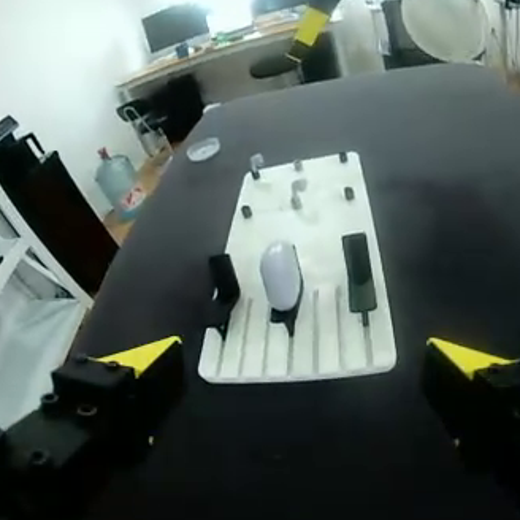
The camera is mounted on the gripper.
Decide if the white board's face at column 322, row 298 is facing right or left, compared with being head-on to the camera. left
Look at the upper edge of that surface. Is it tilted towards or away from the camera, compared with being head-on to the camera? away
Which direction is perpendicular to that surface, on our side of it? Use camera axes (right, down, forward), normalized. x=-0.32, y=-0.67, z=-0.67
